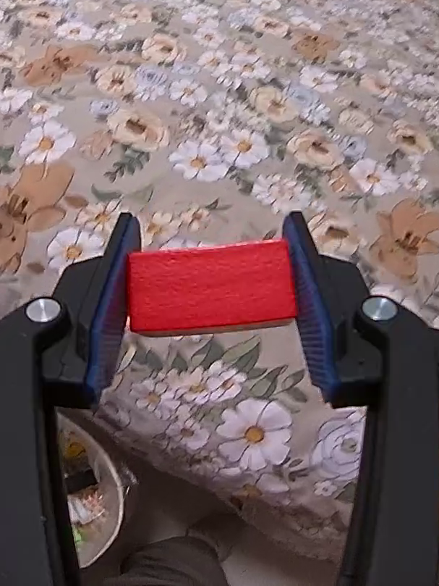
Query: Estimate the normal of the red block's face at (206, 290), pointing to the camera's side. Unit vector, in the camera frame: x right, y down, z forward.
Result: (-0.05, -0.14, -0.99)
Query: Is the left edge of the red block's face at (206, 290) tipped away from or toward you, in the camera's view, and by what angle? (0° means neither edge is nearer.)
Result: away by 4°
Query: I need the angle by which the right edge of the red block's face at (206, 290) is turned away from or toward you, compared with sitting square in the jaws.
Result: toward by 4°
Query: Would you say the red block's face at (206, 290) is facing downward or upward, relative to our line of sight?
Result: up
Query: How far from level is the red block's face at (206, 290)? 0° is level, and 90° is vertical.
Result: 26°
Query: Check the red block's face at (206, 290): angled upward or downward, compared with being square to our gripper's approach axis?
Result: up
